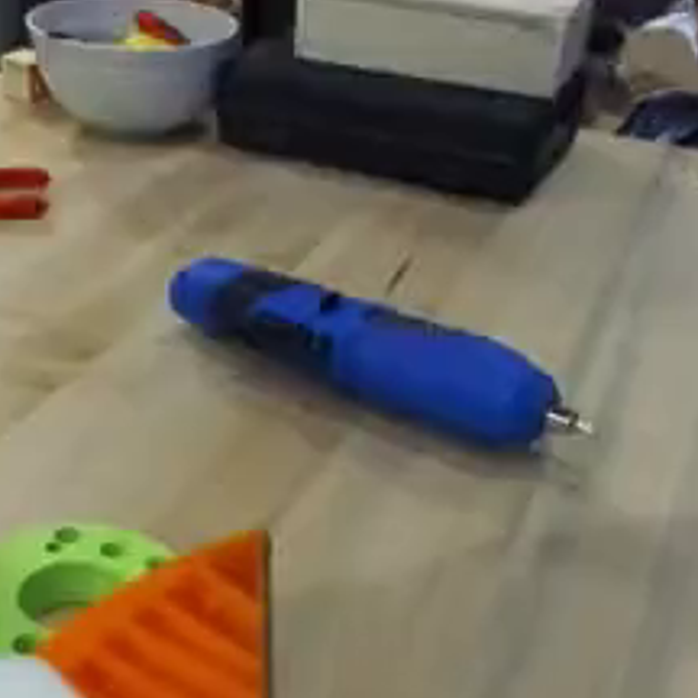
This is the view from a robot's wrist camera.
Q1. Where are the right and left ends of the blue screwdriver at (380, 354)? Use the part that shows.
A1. (590, 430) and (174, 279)

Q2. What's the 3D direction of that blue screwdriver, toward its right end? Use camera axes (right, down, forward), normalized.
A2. [0.82, 0.30, -0.48]

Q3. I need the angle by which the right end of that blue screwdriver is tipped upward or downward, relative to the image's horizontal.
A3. 20 deg down

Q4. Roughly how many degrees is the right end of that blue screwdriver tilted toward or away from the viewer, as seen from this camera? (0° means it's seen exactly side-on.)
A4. 28 deg toward

